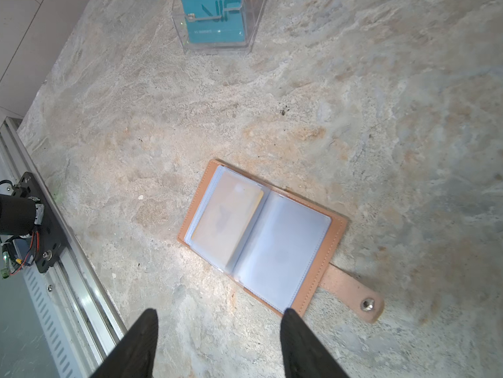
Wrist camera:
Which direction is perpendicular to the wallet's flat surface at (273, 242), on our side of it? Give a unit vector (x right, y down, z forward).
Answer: x=-0.23, y=-0.19, z=-0.95
